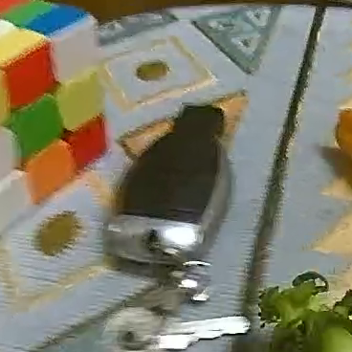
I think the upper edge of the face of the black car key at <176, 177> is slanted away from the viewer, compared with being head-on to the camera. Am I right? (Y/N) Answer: Y
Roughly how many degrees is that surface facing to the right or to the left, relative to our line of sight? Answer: left by 3°
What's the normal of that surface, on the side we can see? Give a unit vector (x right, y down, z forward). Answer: (-0.03, -0.78, -0.63)
